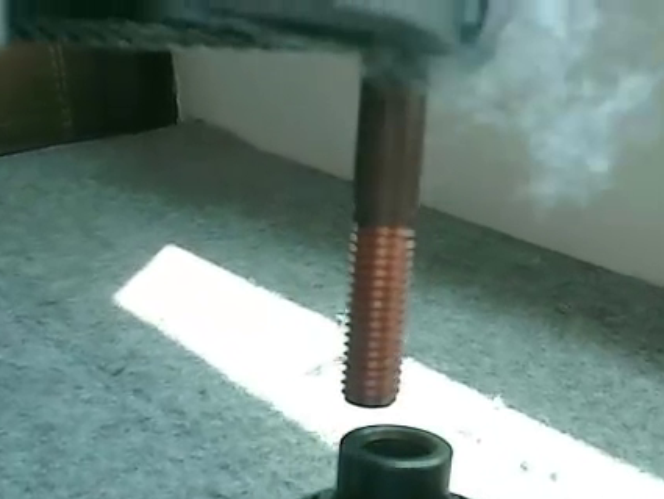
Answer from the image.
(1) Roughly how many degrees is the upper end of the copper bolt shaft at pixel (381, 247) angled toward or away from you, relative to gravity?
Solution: away by 16 degrees
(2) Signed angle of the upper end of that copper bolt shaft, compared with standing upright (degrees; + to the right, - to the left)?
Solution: 3
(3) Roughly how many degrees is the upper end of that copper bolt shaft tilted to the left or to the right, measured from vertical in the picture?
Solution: right by 4 degrees
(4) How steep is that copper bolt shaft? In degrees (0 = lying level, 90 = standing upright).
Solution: 74 degrees
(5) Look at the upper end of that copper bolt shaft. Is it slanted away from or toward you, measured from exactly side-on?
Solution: toward
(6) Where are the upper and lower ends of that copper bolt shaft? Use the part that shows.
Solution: (393, 71) and (370, 407)
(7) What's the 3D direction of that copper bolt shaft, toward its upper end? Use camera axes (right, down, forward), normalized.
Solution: (0.06, -0.99, -0.14)
